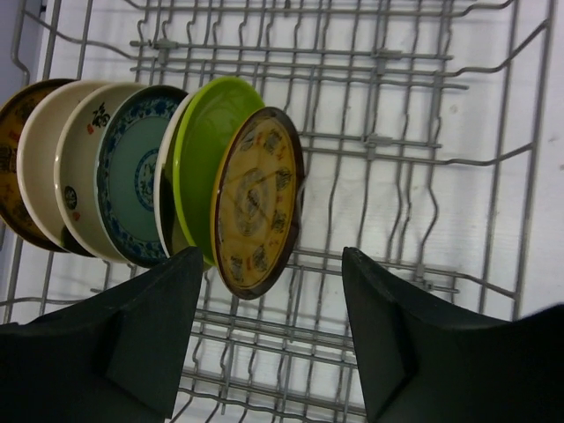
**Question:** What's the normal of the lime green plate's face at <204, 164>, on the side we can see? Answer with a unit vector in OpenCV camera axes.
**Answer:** (0.92, 0.04, -0.40)

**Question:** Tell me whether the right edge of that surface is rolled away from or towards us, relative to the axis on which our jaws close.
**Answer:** Away.

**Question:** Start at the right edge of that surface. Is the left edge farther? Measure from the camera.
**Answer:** No.

